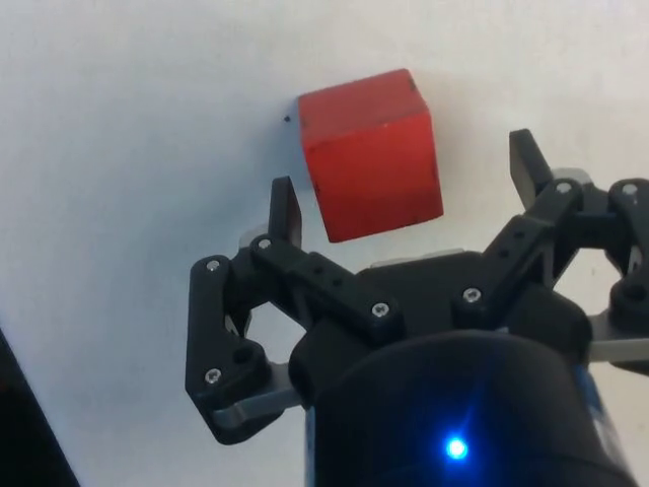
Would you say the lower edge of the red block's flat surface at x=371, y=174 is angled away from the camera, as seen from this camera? yes
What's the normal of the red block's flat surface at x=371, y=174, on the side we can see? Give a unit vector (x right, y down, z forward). [0.06, 0.59, -0.80]
